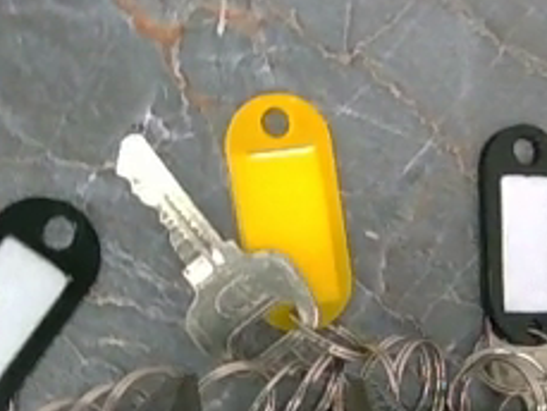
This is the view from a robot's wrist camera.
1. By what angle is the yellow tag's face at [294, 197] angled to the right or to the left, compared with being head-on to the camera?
right by 10 deg
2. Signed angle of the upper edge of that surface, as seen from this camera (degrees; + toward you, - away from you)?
-7
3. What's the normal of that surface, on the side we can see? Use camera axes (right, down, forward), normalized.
[0.15, -0.12, -0.98]
